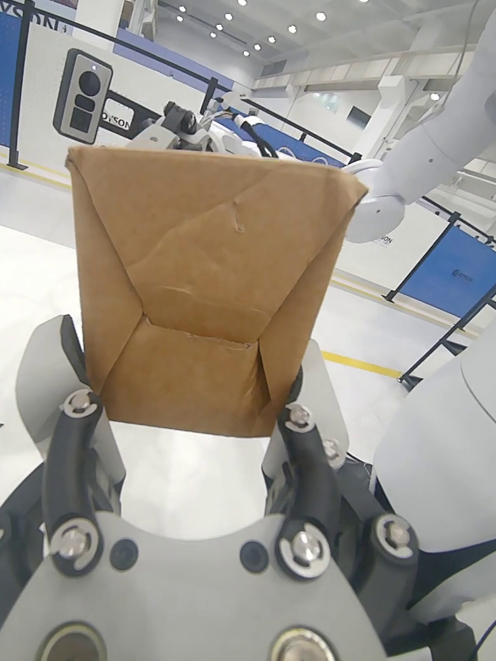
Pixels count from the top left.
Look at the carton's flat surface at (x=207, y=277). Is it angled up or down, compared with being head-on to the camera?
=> down
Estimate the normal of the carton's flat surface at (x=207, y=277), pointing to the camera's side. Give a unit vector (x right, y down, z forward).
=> x=0.11, y=0.40, z=-0.91
